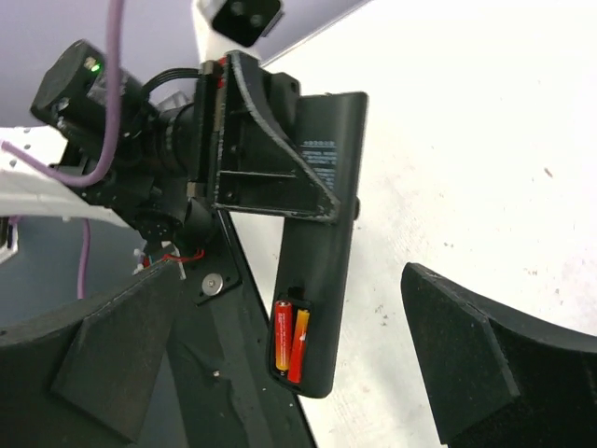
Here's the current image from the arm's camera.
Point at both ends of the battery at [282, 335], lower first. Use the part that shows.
[283, 371] and [282, 300]
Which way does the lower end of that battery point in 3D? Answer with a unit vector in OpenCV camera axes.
x=0.00, y=1.00, z=0.00
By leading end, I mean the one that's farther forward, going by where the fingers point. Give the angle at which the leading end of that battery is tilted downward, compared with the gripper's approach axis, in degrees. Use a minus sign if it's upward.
-40
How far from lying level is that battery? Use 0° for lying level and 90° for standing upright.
24°.
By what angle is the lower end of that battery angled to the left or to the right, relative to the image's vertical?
0°.
